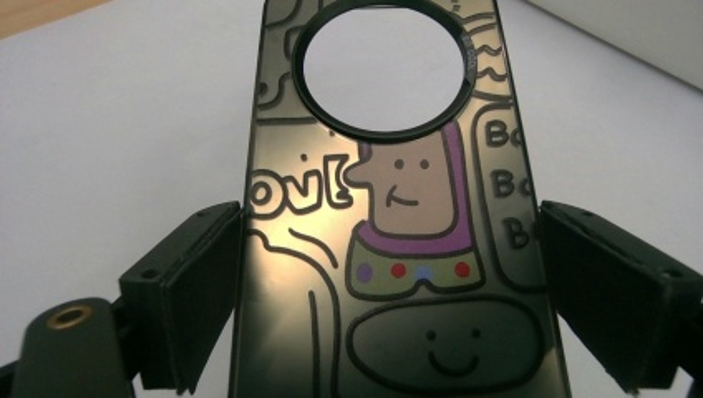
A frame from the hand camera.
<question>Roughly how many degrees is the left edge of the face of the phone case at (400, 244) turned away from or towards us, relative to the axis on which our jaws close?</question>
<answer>away by 1°</answer>
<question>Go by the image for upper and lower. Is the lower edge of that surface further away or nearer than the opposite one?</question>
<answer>nearer</answer>
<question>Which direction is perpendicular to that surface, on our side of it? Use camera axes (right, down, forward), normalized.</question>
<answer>[-0.01, -0.33, -0.94]</answer>
